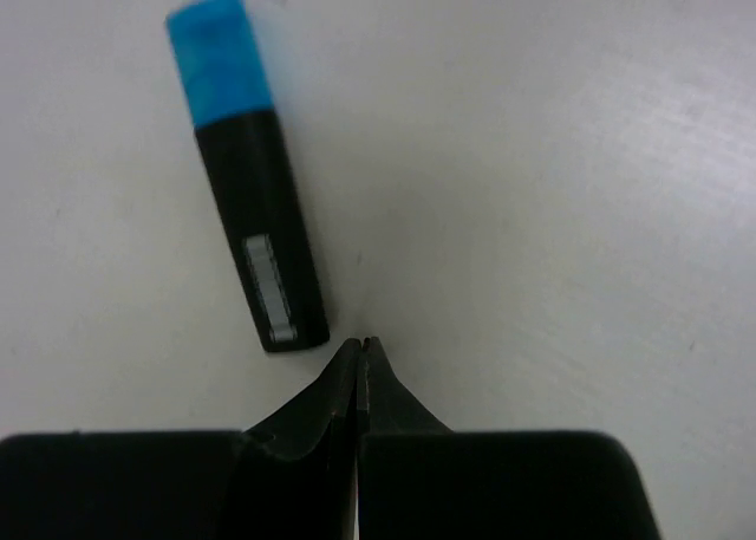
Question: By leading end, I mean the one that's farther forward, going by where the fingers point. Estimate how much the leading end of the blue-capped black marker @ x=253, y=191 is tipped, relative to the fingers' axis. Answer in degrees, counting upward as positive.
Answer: 52

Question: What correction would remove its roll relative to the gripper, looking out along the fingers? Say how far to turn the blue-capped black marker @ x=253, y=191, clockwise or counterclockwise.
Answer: Turn it CW by 16°.

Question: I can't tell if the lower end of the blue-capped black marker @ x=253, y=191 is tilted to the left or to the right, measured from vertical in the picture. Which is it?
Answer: Right.

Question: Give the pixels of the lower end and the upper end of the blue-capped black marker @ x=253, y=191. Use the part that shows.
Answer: x=300, y=350 and x=198, y=1

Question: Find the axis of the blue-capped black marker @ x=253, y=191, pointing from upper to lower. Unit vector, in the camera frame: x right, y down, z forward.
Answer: x=0.24, y=0.96, z=0.16

